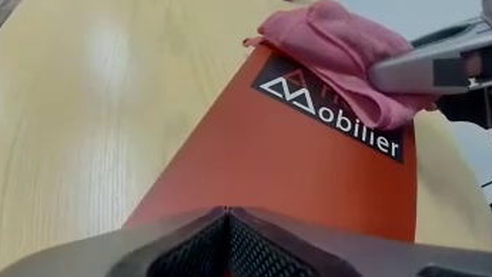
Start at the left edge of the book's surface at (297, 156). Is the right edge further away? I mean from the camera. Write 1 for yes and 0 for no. 1
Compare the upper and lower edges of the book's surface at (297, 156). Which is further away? the upper edge
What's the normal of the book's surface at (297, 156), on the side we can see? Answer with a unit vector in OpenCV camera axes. (0.21, -0.46, -0.86)
